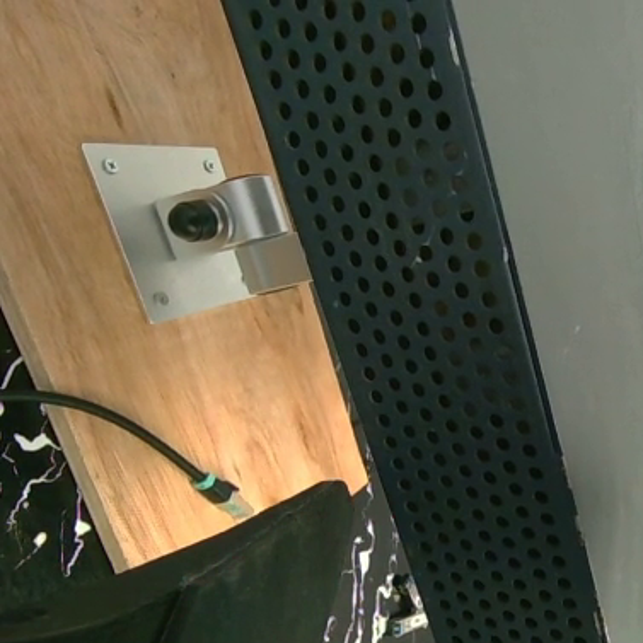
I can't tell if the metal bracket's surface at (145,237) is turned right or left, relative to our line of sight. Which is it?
Right.
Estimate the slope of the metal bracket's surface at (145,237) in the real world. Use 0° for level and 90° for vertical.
2°.
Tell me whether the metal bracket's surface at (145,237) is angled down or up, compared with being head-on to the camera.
Up.
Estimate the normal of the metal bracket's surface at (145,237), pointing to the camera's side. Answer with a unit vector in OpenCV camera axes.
[0.78, -0.18, -0.60]
